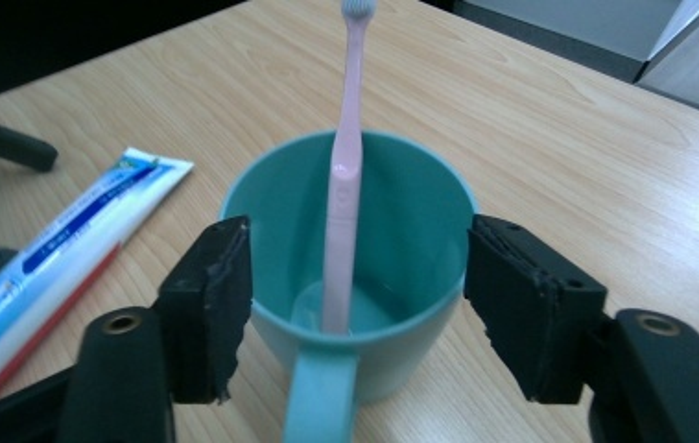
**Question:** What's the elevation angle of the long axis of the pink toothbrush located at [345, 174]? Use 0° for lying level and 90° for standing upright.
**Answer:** 48°

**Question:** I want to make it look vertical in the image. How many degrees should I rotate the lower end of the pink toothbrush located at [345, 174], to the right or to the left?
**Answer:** turn it to the right by 4°

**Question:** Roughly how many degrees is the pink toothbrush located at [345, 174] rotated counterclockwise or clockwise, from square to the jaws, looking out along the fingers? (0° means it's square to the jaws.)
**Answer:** clockwise by 4°

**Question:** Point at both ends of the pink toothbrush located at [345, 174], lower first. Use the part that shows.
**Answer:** [333, 334] and [358, 0]

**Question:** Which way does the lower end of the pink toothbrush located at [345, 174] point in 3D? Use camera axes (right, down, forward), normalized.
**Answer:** x=-0.08, y=0.98, z=0.16

